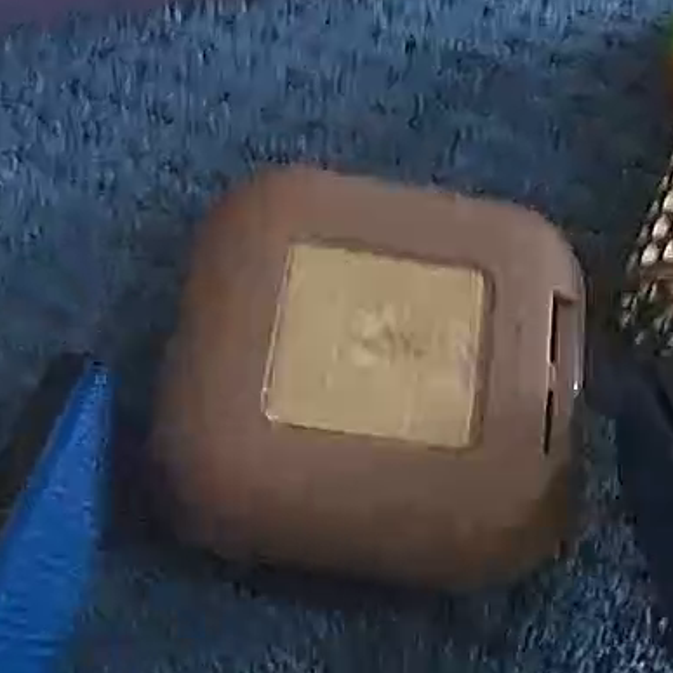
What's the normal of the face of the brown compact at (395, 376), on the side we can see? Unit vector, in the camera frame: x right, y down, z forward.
(0.10, -0.33, -0.94)
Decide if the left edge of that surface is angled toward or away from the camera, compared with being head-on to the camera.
Toward the camera
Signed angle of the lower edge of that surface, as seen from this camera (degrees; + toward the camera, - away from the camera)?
17
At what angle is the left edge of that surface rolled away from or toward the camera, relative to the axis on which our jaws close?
Toward the camera by 6°
